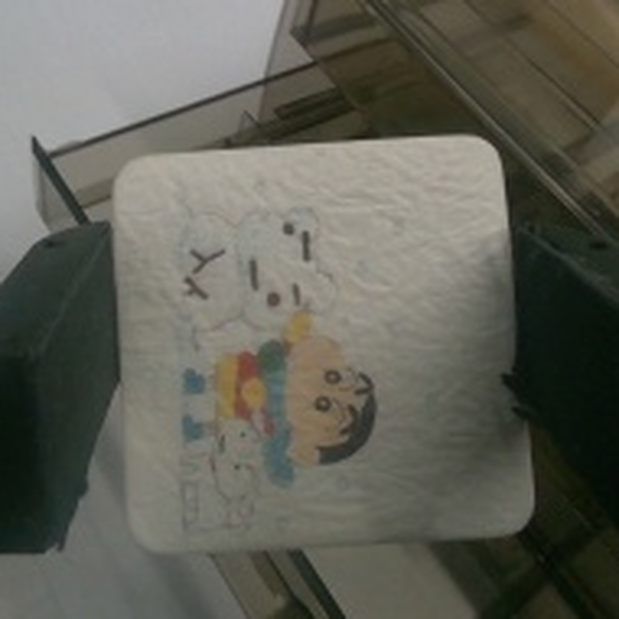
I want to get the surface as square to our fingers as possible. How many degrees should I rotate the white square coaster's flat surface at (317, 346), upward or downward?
turn it 27° downward

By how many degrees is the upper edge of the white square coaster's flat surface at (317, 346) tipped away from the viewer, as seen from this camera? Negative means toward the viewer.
0

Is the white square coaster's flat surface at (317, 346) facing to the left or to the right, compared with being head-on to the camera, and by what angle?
6° to the right

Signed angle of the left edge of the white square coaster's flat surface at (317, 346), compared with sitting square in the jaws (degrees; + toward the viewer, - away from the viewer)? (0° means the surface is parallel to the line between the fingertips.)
0

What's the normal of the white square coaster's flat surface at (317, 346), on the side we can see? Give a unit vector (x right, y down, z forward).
(0.09, -0.05, -0.99)

